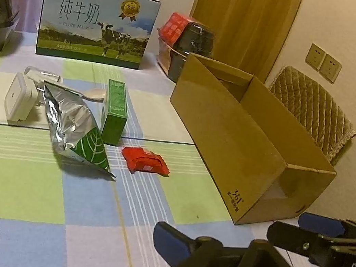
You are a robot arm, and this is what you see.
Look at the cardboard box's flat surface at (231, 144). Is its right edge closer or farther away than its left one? Closer
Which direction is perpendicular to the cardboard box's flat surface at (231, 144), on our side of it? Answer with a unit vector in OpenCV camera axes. x=-0.85, y=-0.09, z=-0.52
